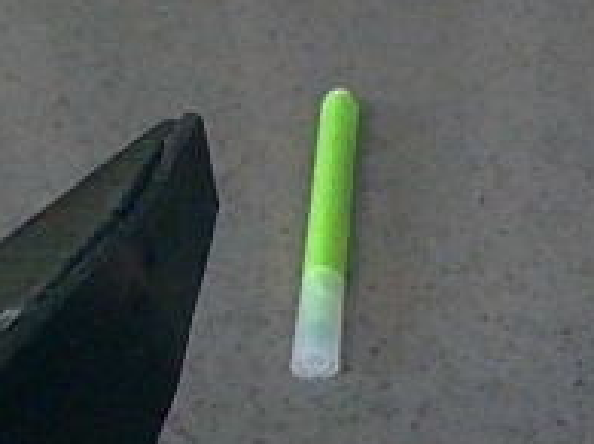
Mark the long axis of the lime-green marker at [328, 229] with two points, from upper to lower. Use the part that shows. [343, 89] and [313, 376]
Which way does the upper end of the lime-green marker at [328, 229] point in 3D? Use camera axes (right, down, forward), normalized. (0.08, -0.72, 0.69)
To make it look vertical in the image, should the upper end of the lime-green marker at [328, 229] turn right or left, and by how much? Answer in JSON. {"turn": "left", "degrees": 6}
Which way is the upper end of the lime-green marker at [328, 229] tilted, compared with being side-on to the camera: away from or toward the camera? Away.
